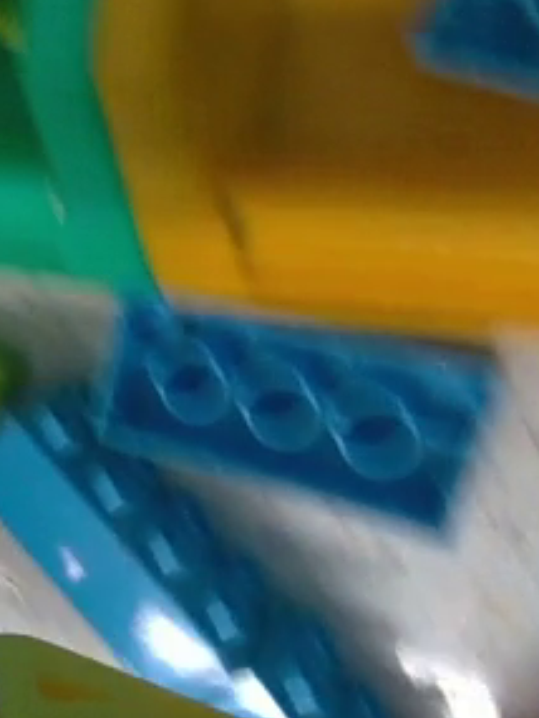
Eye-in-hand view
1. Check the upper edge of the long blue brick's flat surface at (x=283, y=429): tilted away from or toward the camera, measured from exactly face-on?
Toward.
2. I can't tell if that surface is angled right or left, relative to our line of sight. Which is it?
Left.
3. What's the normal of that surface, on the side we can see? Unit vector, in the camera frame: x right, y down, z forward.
x=-0.17, y=0.25, z=-0.95
